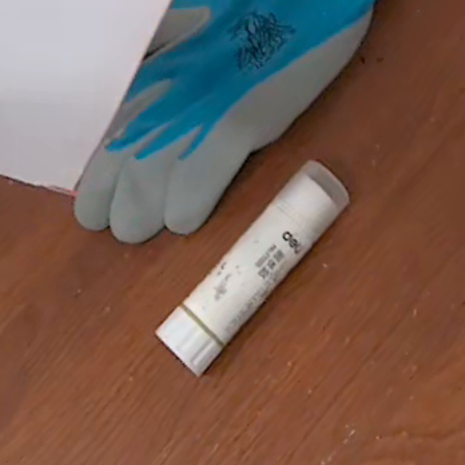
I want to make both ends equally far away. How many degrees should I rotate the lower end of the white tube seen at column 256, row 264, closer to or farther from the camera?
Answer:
turn it 7° farther from the camera
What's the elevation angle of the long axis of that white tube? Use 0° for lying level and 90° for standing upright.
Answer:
0°
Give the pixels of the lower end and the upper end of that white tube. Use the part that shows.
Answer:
column 177, row 356 and column 332, row 174
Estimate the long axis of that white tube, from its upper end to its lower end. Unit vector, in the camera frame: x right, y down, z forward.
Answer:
(-0.67, 0.73, -0.13)
